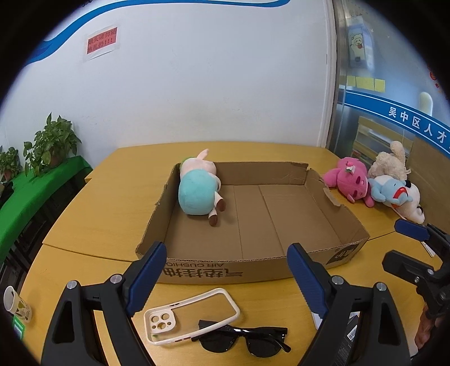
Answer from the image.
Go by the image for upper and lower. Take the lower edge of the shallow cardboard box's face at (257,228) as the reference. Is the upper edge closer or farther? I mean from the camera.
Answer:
Farther.
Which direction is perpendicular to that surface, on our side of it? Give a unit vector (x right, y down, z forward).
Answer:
x=0.03, y=-0.86, z=-0.51
